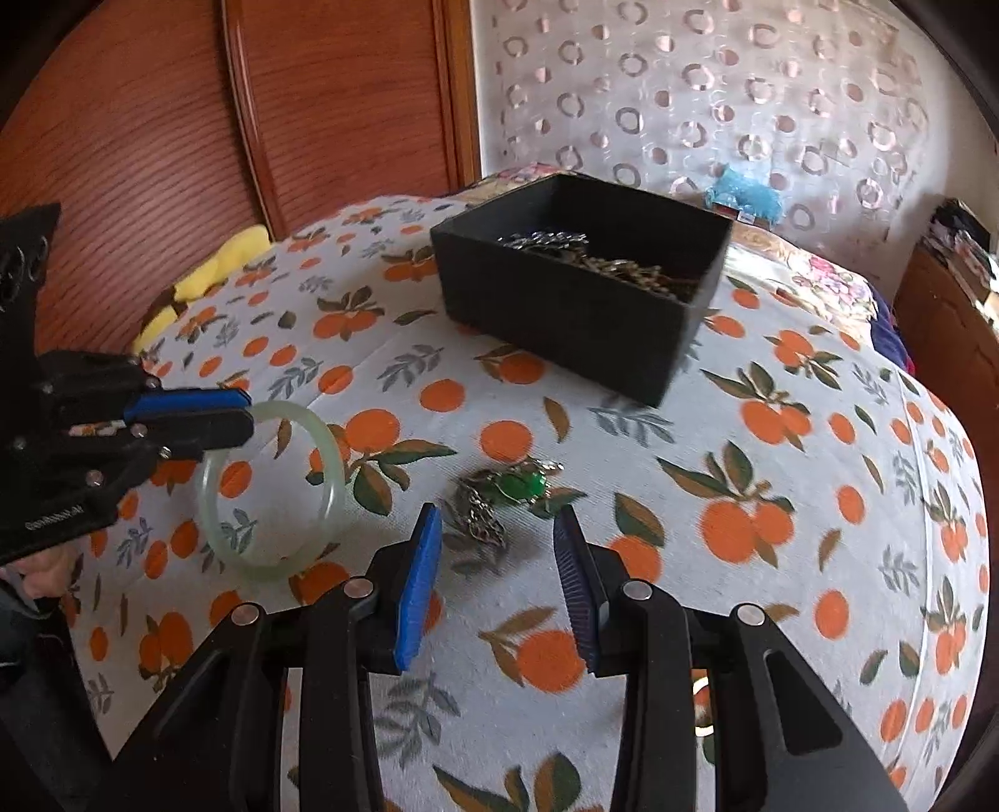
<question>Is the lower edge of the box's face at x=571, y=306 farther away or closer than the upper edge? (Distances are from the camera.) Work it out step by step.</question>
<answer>Normal (right, down, forward): (-0.60, 0.64, -0.49)
Result: Farther away.</answer>
